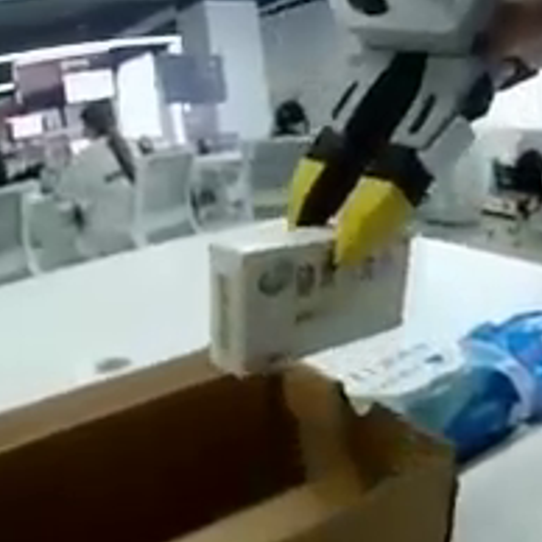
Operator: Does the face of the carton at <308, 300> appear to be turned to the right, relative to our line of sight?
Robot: Yep
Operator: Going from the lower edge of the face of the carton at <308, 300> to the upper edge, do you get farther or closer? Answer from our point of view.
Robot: Closer
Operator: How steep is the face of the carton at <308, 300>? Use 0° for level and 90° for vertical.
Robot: 87 deg
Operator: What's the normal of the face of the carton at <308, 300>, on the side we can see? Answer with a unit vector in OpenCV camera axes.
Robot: x=0.57, y=0.23, z=-0.79
